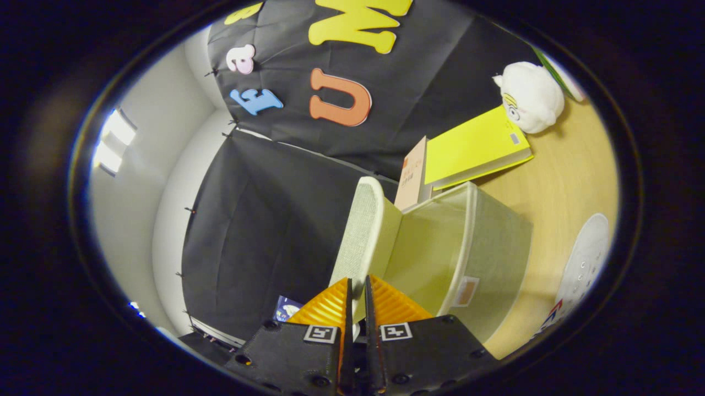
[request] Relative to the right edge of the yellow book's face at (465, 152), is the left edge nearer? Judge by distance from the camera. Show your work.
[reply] Normal (right, down, forward): [-0.87, -0.39, -0.31]
Result: No.
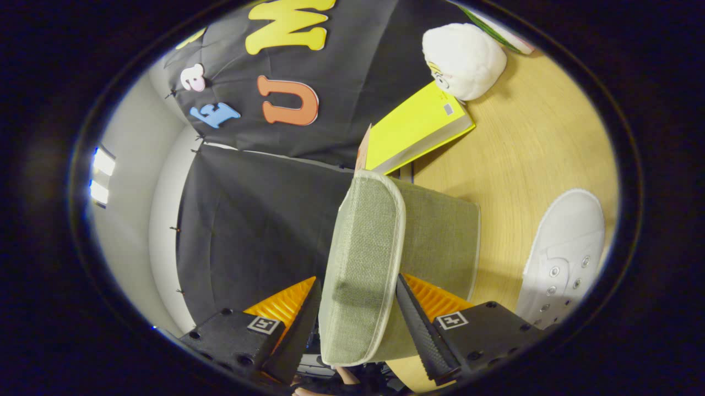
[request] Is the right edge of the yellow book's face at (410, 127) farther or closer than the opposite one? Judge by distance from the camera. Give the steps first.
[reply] Normal (right, down, forward): [-0.87, -0.26, -0.41]
Result: Closer.
